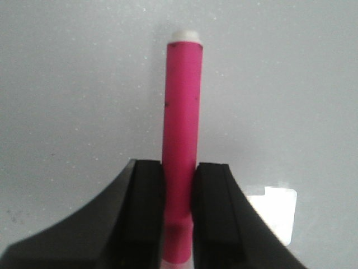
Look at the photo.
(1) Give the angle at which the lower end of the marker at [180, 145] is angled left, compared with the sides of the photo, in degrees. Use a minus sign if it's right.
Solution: 3
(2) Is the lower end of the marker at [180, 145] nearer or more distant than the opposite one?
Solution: more distant
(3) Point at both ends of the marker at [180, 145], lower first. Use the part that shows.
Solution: [175, 268] and [186, 30]
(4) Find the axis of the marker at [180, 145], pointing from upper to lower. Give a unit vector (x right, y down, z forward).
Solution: x=-0.04, y=0.98, z=0.20
